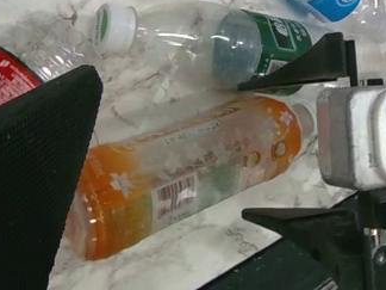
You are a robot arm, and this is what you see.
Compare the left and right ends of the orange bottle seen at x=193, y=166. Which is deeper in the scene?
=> the right end
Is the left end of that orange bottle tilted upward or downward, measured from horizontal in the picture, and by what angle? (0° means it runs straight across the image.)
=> 24 degrees downward
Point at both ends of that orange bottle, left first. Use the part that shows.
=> x=62, y=225 and x=310, y=112
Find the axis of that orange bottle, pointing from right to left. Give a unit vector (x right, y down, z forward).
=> (-0.80, 0.32, -0.52)
